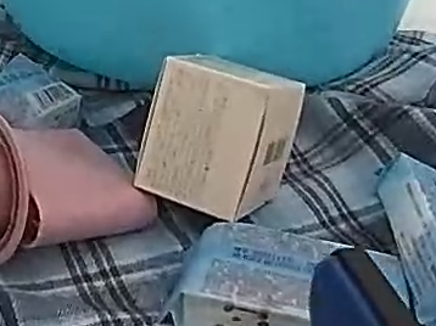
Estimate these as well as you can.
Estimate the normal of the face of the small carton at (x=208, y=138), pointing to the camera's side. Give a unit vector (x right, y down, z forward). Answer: (-0.31, 0.14, -0.94)
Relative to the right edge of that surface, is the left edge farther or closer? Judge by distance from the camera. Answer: farther
